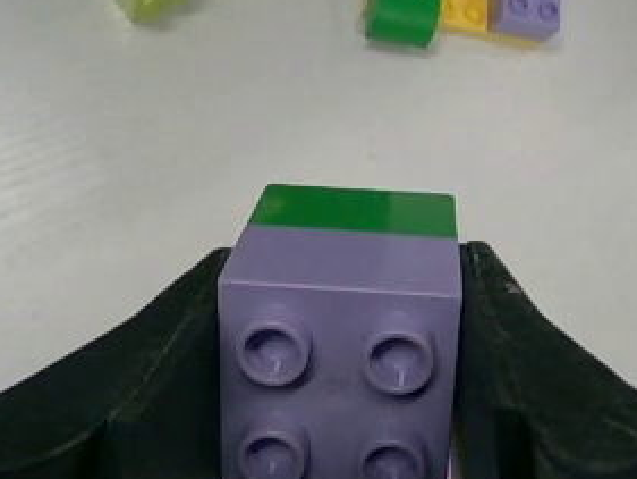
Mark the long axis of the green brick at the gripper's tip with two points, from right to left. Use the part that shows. (455, 215) and (251, 205)
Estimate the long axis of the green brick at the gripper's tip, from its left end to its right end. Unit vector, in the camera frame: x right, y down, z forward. [1.00, 0.05, -0.05]
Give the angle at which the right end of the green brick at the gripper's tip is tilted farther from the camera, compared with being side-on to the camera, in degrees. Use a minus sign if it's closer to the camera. -1
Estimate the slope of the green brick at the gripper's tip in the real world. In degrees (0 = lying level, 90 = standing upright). 16°.
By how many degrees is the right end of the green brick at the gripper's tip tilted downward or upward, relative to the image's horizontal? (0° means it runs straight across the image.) Down by 3°.
